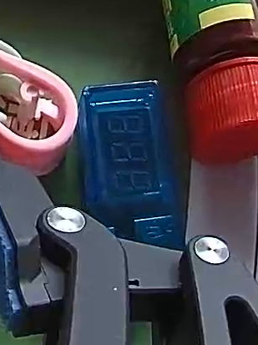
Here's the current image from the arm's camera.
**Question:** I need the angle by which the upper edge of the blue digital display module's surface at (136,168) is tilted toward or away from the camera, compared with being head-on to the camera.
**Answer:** away by 20 degrees

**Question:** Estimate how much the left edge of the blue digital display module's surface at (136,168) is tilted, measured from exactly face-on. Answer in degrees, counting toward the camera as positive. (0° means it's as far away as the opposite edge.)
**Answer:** 12

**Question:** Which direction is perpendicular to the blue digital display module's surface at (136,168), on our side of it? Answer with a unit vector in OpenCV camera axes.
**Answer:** x=0.18, y=-0.33, z=-0.92

